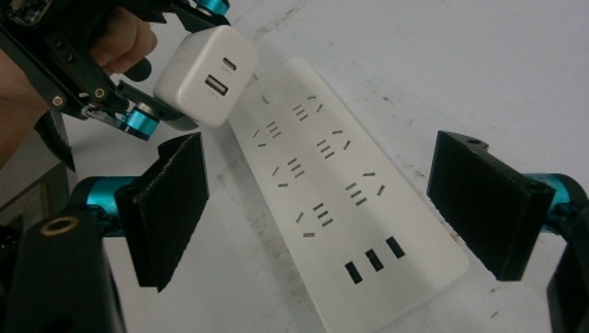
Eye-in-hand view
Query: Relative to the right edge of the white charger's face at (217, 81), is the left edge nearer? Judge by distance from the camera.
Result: Yes.
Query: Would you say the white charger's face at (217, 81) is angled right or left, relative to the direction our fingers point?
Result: Right.
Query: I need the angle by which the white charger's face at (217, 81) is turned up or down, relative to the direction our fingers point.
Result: Up by 7°.
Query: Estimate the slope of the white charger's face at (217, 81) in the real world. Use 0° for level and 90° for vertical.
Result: 61°.
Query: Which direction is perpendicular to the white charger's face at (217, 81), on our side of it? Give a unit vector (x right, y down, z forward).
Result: x=0.46, y=0.17, z=-0.87
